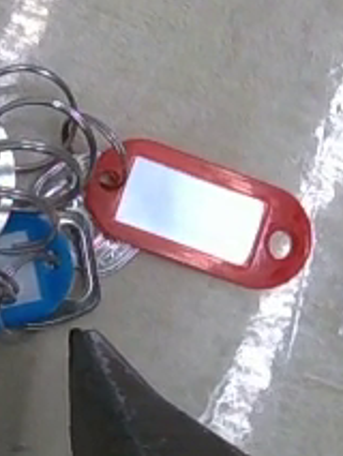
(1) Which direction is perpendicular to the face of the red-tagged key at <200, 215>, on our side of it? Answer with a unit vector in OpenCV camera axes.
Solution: (0.26, -0.02, -0.96)
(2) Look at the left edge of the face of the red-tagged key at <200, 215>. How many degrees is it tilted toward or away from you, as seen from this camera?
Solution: 17° toward
